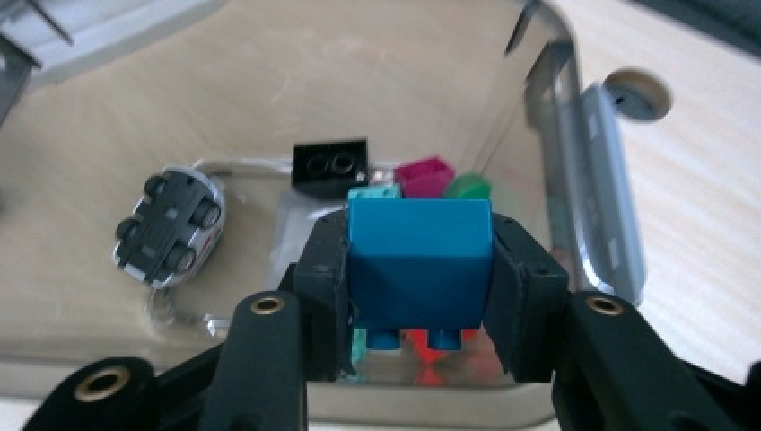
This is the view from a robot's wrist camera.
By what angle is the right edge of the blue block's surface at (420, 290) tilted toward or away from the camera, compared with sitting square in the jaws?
2 degrees toward
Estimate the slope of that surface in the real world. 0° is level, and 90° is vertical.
45 degrees
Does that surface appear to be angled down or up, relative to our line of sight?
down
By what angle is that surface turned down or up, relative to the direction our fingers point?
5 degrees down
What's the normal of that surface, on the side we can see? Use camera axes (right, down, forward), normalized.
(-0.04, 0.40, -0.92)
